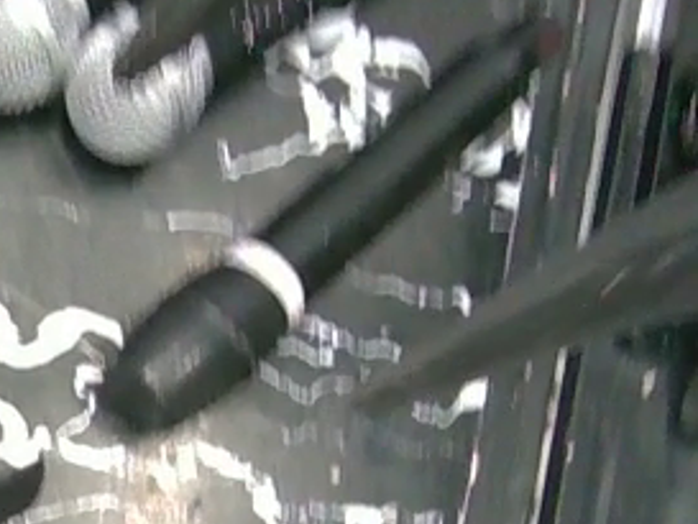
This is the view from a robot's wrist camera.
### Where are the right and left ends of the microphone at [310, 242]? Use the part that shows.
[554, 23] and [114, 418]

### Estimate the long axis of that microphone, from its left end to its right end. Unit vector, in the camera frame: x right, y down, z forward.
[0.57, -0.56, 0.60]

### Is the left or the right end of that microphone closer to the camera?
the left end

